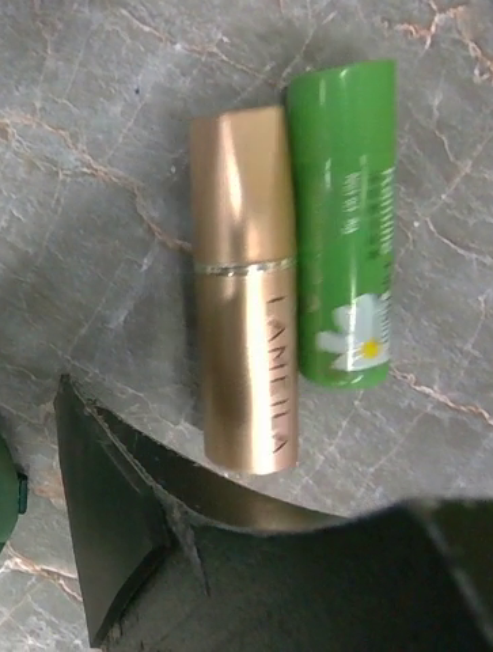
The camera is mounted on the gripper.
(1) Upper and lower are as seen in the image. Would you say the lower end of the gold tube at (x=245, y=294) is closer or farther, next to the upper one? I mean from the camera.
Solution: Farther.
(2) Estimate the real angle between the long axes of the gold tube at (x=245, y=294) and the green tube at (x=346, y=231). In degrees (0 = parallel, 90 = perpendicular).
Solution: 5 degrees.
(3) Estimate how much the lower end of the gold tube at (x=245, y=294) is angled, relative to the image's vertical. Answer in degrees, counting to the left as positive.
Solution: -3
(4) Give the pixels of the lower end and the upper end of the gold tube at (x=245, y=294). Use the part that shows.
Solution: (x=255, y=473) and (x=233, y=112)
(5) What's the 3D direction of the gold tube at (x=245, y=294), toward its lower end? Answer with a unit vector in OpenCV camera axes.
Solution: (0.05, 0.97, 0.22)
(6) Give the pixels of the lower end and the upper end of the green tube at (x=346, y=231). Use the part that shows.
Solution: (x=342, y=387) and (x=350, y=64)
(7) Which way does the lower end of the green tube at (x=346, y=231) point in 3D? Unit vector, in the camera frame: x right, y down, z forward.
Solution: (0.02, 0.96, 0.29)
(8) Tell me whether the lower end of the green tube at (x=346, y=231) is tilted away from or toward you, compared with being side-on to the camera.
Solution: Away from me.
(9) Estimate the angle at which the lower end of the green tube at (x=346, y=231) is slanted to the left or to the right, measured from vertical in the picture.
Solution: To the left by 1 degree.
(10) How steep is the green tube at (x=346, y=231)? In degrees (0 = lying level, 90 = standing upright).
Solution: 2 degrees.
